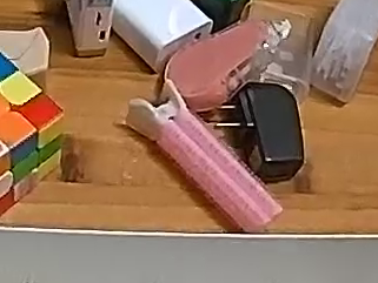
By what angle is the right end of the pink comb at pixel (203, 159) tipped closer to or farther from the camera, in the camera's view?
14° closer to the camera
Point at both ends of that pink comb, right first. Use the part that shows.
(269, 225) and (137, 94)
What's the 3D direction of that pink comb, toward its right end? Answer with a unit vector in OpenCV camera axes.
[0.69, 0.67, -0.27]
